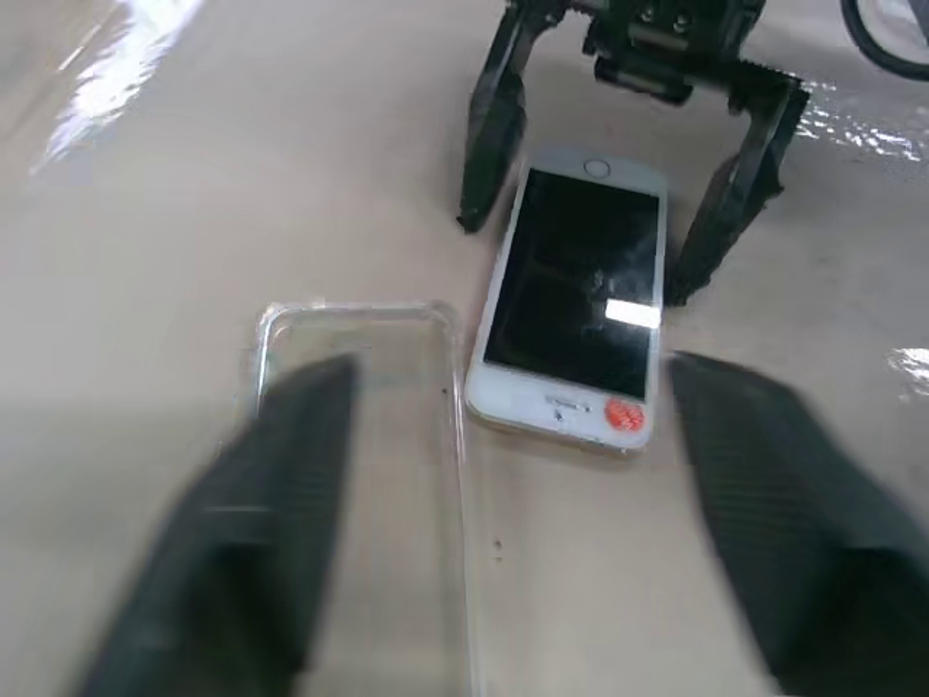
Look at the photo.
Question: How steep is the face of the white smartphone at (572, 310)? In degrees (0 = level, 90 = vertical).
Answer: 2°.

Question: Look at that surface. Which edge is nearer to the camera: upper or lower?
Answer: Lower.

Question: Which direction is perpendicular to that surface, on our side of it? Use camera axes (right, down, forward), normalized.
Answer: [0.06, -0.50, -0.87]

